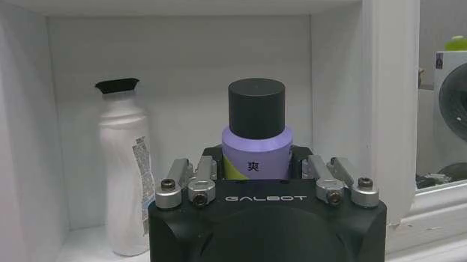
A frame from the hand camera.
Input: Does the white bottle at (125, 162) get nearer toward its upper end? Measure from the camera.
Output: yes
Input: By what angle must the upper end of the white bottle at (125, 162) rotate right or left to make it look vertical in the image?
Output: turn it 4° right
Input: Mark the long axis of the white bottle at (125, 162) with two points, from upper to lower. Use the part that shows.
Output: (120, 79) and (131, 255)
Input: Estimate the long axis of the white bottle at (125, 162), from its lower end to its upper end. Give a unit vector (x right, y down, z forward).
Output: x=-0.05, y=-0.98, z=-0.18
